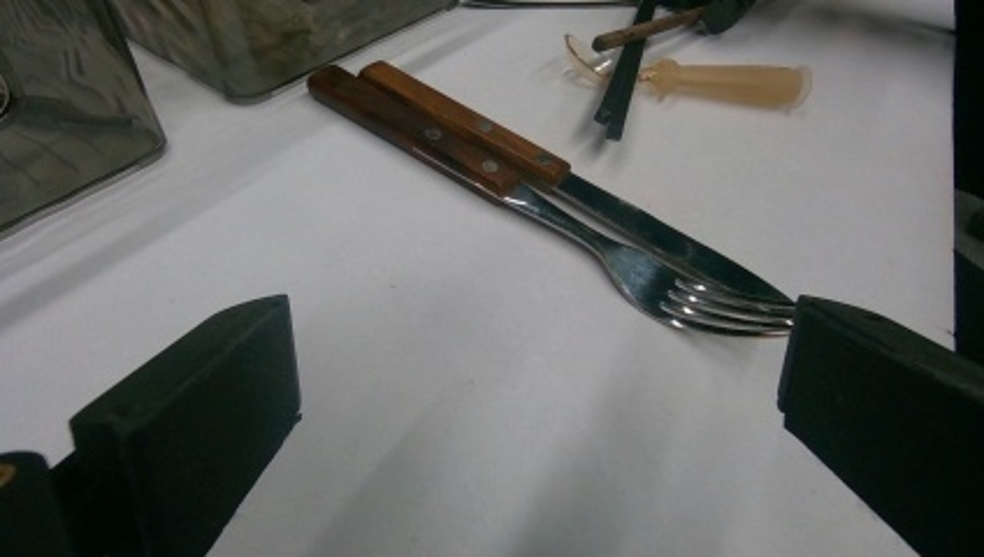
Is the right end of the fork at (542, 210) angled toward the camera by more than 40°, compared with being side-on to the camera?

No

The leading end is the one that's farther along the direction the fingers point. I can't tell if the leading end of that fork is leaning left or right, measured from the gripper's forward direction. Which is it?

Left

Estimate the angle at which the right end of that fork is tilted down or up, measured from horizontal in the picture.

32° down

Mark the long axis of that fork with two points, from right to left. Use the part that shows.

(772, 354) and (313, 69)

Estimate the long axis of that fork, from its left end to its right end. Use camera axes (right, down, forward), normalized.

(0.80, 0.55, -0.25)

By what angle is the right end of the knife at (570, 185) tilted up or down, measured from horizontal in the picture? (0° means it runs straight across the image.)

30° down

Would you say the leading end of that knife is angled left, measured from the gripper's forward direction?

Yes

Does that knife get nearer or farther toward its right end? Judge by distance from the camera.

Nearer

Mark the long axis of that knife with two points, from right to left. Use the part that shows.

(783, 311) and (364, 65)

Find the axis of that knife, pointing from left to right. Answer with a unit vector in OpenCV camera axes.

(0.81, 0.54, -0.23)

